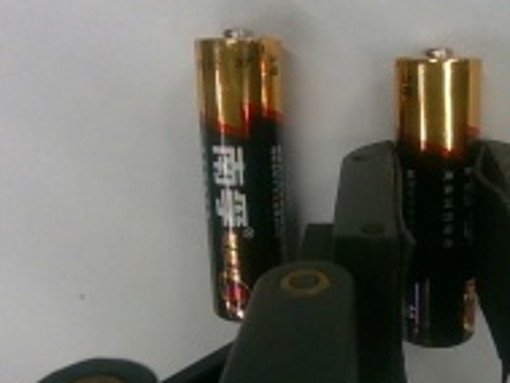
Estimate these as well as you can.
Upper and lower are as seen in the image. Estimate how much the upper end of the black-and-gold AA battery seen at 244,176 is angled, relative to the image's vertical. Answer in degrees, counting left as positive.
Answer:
2
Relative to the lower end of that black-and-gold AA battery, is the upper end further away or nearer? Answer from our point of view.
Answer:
nearer
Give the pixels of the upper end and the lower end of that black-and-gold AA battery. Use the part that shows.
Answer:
240,30 and 248,318
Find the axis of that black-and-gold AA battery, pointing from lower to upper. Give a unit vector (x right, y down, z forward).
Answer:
x=-0.02, y=-0.97, z=-0.23
